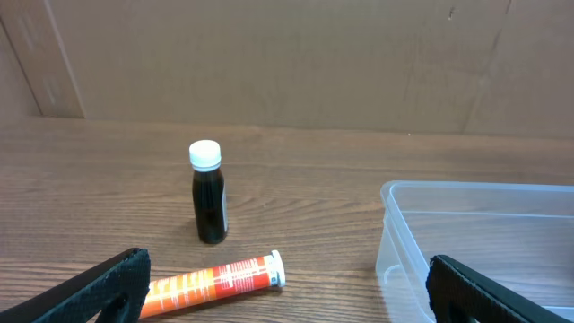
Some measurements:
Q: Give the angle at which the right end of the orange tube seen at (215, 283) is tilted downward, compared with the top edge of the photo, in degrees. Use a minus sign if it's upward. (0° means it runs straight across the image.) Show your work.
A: Ends: right (283, 267); left (139, 301)
Result: -13
